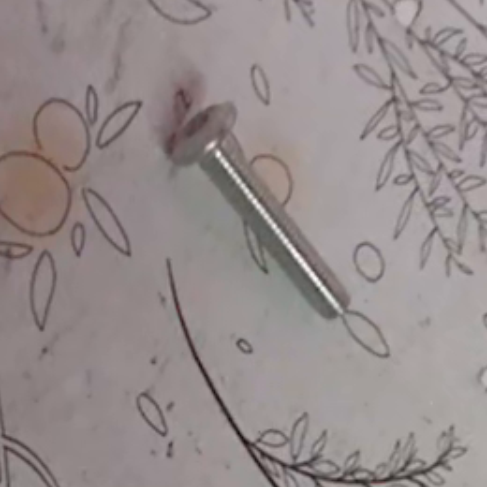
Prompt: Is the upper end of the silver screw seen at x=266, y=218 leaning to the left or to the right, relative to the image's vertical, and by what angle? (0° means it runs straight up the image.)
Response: left by 37 deg

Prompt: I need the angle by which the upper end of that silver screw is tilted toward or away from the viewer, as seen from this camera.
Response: toward by 22 deg

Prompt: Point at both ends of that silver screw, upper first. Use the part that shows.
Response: x=190, y=118 and x=342, y=318

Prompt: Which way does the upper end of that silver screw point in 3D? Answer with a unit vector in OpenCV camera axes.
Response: [-0.60, -0.71, -0.37]

